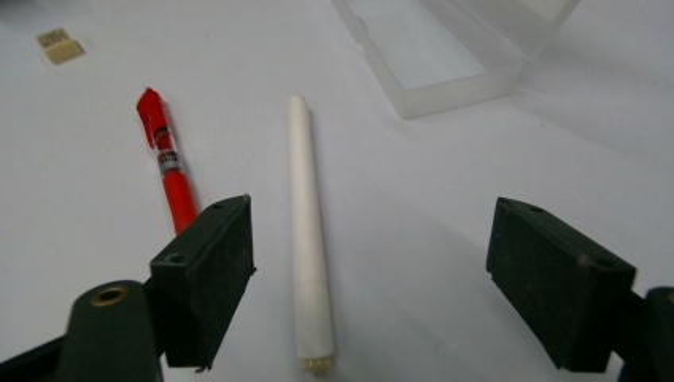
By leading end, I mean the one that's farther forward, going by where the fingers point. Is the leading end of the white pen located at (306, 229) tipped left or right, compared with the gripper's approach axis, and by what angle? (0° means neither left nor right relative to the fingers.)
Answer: Left by 8°
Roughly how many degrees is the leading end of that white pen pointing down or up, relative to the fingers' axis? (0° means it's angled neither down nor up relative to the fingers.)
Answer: Up by 32°
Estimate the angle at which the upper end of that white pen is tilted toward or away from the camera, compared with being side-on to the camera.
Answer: Away from the camera by 41°
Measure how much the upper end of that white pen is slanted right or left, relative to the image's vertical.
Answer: Left by 4°
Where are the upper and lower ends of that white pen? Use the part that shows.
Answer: (297, 96) and (317, 372)
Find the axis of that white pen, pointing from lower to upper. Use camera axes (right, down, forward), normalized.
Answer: (-0.12, -0.76, 0.64)
